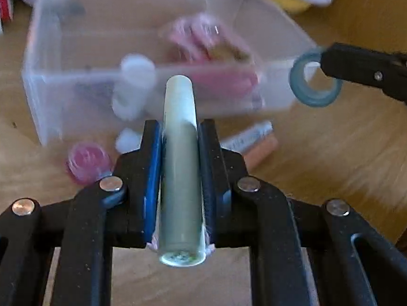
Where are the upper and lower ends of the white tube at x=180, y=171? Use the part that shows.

x=179, y=75 and x=181, y=266

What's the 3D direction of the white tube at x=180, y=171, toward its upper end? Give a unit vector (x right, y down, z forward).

(-0.07, -0.73, 0.68)

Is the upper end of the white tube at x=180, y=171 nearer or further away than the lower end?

Further away.

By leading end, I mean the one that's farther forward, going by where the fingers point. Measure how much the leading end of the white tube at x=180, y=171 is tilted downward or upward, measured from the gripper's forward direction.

Upward by 13°.

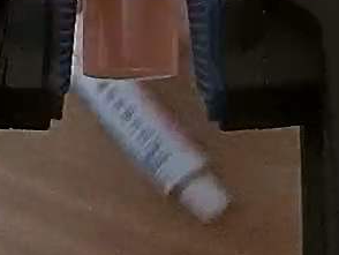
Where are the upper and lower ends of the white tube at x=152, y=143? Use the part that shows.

x=84, y=67 and x=224, y=215

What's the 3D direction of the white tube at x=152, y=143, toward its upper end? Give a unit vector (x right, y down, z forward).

(-0.64, -0.71, 0.29)

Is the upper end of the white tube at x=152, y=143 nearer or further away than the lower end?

Further away.

